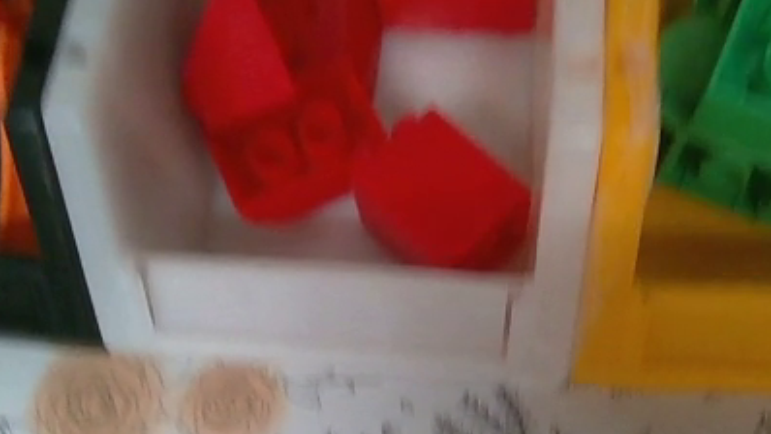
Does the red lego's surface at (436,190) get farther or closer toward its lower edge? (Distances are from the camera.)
Closer.
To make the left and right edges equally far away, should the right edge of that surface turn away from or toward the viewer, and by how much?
Turn it 6 deg away from the viewer.
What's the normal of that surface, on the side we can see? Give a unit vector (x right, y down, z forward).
(-0.15, -0.37, -0.92)
